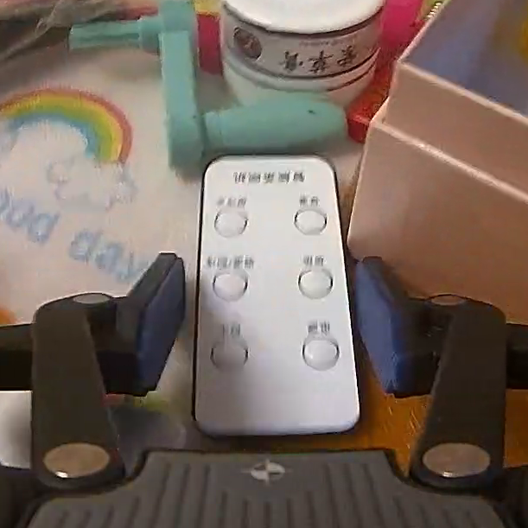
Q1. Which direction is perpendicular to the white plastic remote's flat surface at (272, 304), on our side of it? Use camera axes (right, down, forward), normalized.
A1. x=0.01, y=-0.54, z=-0.84

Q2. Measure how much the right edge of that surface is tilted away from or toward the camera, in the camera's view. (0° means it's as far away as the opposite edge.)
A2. 1 deg away

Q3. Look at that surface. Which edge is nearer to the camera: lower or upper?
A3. Lower

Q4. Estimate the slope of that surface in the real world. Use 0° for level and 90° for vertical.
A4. 1 deg

